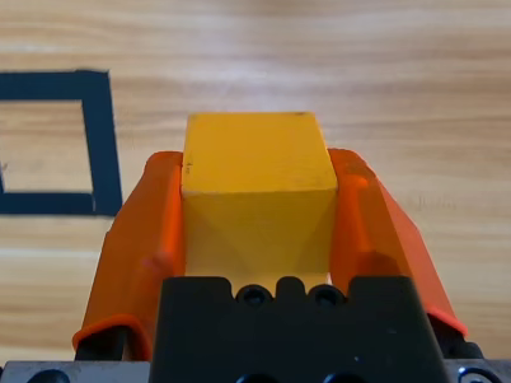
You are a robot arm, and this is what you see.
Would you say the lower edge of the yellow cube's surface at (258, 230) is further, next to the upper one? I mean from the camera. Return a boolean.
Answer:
True
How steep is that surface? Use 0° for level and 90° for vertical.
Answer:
10 degrees.
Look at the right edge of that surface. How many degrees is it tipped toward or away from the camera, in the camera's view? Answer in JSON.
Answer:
{"direction": "away", "degrees": 3}
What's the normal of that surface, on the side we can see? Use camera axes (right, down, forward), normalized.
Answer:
[0.03, 0.59, -0.81]
